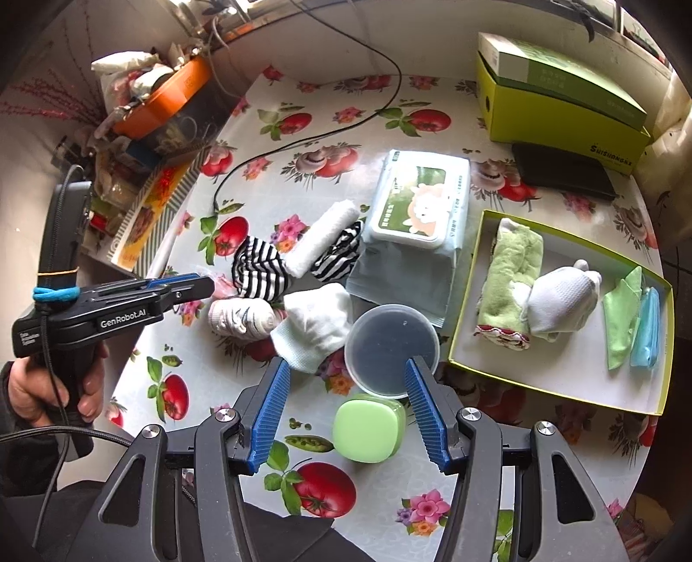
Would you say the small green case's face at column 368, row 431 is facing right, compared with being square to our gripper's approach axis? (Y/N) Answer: N
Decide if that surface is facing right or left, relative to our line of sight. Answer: Left
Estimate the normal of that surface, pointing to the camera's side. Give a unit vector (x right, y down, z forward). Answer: [-0.27, -0.37, -0.89]
